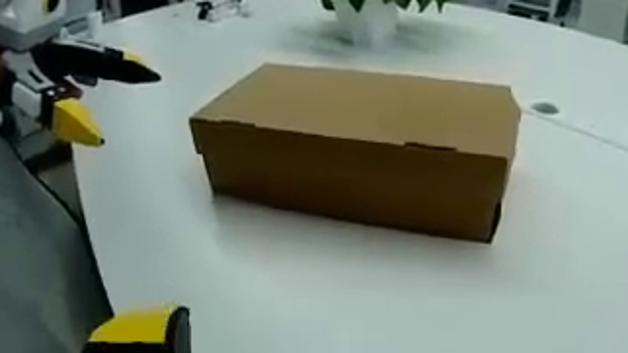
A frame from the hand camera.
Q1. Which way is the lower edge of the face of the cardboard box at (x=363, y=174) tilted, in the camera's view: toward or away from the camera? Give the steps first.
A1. Normal (right, down, forward): (-0.40, 0.57, -0.72)
Result: Away from the camera

